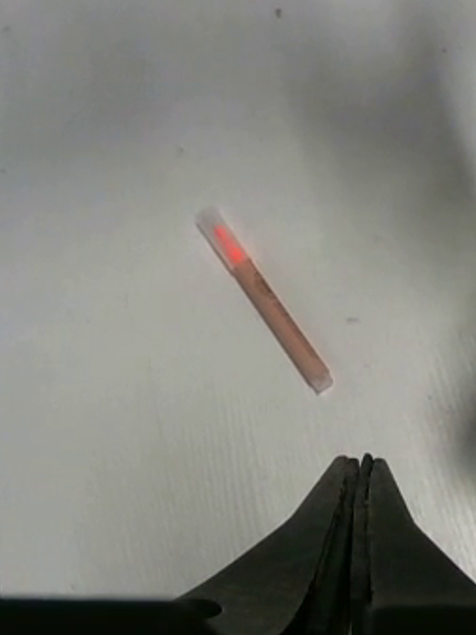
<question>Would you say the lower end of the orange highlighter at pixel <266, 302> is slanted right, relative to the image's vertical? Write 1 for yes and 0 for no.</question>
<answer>1</answer>
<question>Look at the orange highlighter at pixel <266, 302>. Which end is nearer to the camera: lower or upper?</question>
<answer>Lower</answer>
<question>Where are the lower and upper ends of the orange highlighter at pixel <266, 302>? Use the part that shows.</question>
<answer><327, 390> and <203, 210></answer>
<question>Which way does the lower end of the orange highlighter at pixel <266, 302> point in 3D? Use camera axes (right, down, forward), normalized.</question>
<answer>x=0.50, y=0.77, z=-0.40</answer>
